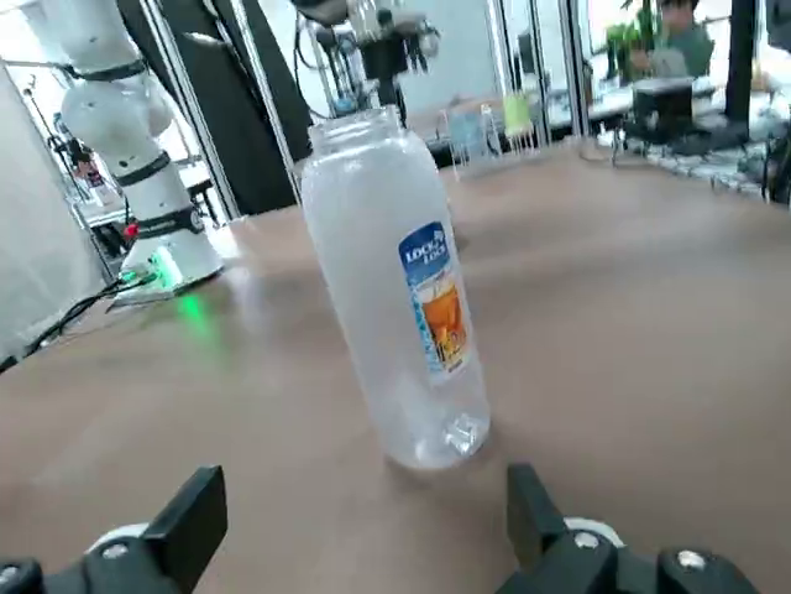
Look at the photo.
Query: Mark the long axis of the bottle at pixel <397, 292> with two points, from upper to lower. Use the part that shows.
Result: <356, 114> and <439, 468>
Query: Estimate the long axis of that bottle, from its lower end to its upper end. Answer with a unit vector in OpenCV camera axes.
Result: [-0.22, -0.91, -0.36]
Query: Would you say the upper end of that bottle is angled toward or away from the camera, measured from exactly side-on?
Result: Toward the camera
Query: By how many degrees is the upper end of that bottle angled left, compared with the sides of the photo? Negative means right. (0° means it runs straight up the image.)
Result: 13
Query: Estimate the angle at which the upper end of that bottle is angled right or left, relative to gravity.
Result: 1 degree right
